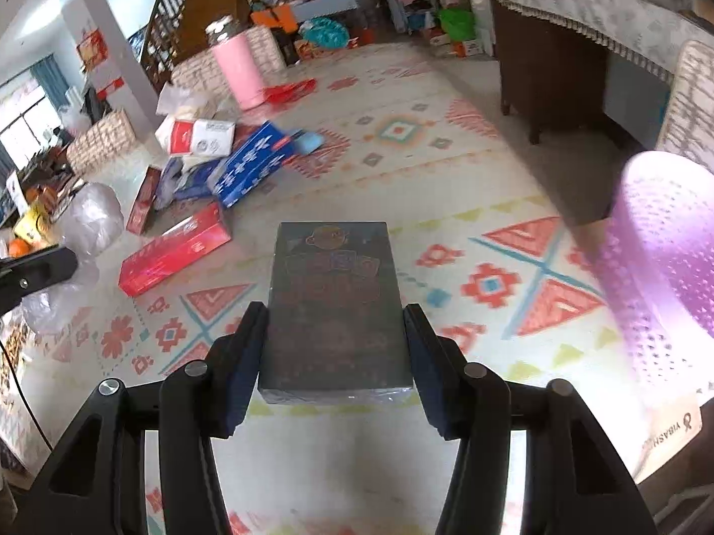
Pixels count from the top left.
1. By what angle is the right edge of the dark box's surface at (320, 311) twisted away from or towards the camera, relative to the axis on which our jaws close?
Towards by 4 degrees.
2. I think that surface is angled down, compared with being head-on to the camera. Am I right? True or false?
False.
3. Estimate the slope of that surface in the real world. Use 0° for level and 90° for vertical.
14 degrees.
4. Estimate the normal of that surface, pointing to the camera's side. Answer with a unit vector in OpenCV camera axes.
(-0.01, -0.53, -0.85)
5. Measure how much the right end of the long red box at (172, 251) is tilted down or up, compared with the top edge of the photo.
Up by 34 degrees.
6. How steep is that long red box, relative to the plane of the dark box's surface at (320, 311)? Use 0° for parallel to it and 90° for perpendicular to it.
11 degrees.
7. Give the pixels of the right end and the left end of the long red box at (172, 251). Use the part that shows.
(226, 216) and (120, 287)
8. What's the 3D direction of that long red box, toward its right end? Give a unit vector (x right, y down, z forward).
(0.85, -0.51, 0.08)
